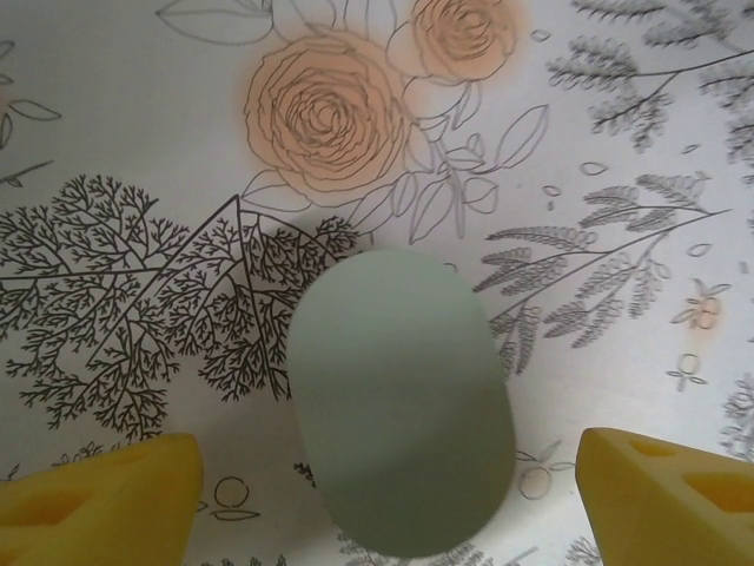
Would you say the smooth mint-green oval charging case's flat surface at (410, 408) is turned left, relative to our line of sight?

No

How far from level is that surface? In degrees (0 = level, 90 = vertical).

5 deg

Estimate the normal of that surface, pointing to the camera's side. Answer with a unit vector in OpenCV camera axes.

[0.10, 0.06, -0.99]

